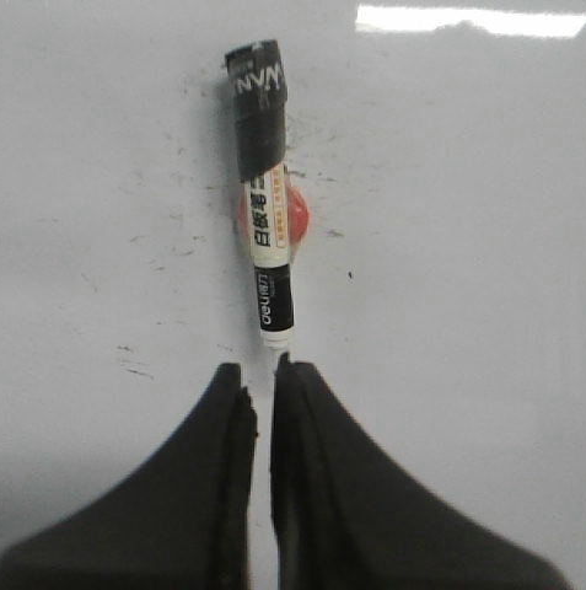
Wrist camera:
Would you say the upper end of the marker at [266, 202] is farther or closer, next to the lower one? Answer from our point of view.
Closer
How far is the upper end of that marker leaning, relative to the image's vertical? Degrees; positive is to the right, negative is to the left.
-4
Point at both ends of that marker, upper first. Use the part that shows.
[253, 41] and [277, 352]
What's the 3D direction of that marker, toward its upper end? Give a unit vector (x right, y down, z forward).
(-0.06, -0.91, -0.40)
